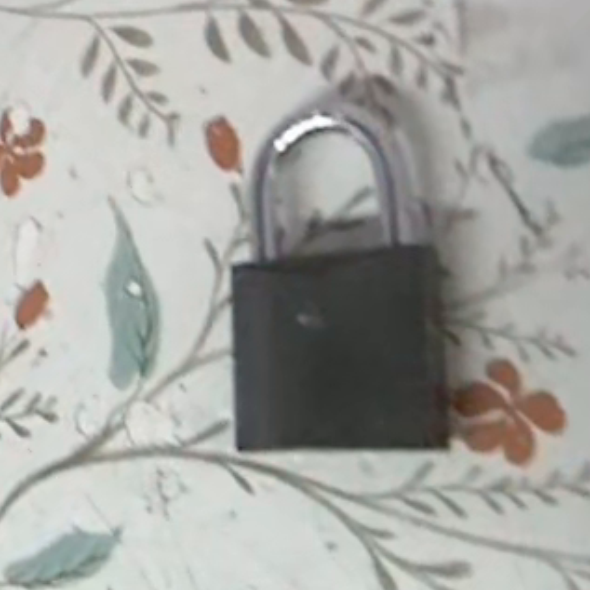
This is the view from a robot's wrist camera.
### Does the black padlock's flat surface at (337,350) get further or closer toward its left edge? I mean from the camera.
Further.

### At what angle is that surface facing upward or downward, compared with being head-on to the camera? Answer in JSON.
{"direction": "up", "degrees": 1}

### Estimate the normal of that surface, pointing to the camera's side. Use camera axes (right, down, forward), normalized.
[-0.41, -0.05, -0.91]

